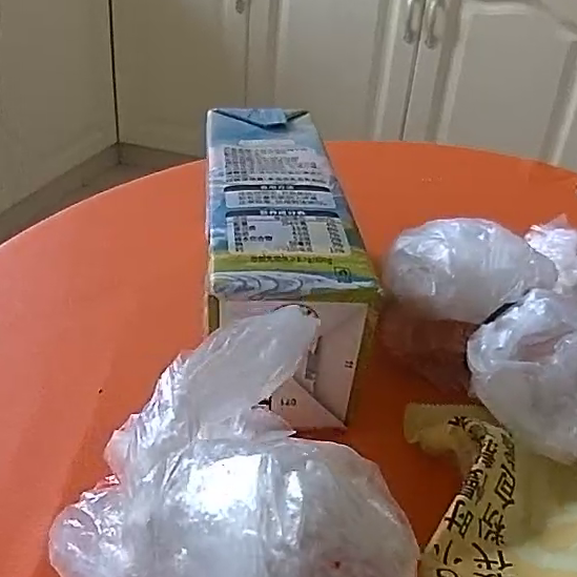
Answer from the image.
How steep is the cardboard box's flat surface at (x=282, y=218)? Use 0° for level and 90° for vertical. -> 1 degree
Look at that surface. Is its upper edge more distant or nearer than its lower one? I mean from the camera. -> more distant
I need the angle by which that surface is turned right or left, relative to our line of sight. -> 8 degrees right
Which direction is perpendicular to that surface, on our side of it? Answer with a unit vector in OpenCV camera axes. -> [0.08, -0.81, -0.58]
